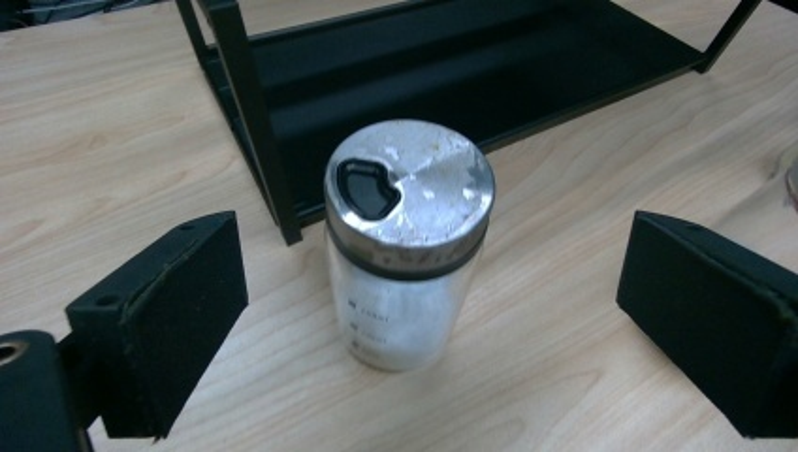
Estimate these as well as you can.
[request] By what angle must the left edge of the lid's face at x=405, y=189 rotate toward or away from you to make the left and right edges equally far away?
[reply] turn it away from me by 2°
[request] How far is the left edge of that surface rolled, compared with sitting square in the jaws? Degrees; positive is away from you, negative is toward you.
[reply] -1
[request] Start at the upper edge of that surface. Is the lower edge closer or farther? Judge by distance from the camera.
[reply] closer
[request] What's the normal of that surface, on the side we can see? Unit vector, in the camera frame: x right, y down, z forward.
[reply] (0.02, -0.55, -0.84)
